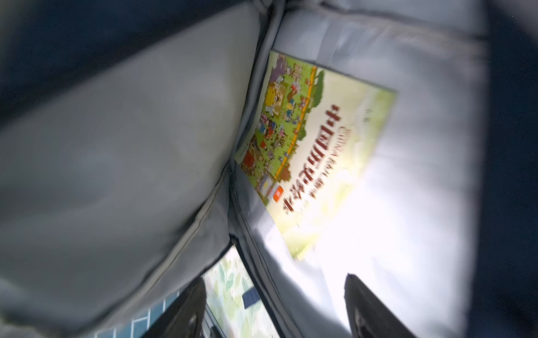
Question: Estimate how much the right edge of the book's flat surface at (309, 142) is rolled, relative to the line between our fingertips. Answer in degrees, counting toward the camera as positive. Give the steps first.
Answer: Normal (right, down, forward): x=-0.78, y=0.02, z=-0.62
Line between the fingertips: x=1.00, y=0.00, z=0.00
Result: 51

